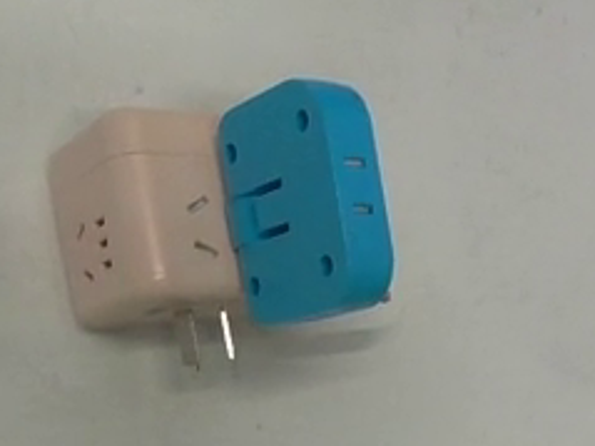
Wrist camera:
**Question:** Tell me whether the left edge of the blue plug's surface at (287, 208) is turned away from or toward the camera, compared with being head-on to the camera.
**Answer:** Away from the camera.

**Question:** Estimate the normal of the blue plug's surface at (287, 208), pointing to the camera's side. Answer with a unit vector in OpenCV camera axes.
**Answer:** [-0.81, 0.03, -0.58]

